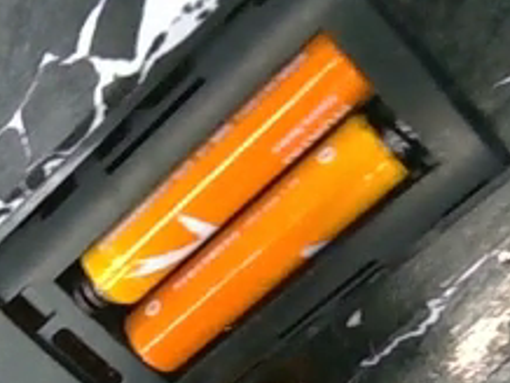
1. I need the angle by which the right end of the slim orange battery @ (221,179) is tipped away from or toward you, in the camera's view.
15 degrees toward me
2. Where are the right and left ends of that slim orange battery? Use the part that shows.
(350,61) and (96,294)
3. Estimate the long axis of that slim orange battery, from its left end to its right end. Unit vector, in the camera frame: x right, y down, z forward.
x=0.73, y=-0.65, z=-0.23
